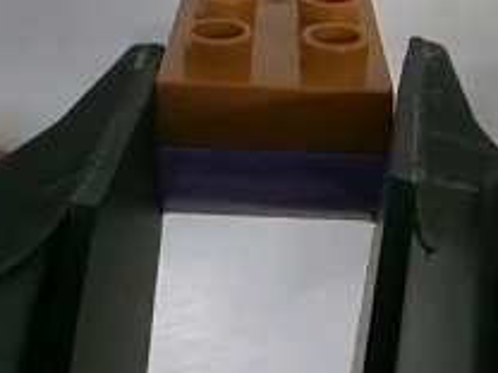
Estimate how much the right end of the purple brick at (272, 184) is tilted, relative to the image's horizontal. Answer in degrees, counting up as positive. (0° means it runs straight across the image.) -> -2
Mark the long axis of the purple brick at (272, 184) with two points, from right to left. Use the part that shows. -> (386, 188) and (158, 180)
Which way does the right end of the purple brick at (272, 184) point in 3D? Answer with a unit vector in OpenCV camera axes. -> x=1.00, y=0.04, z=-0.01
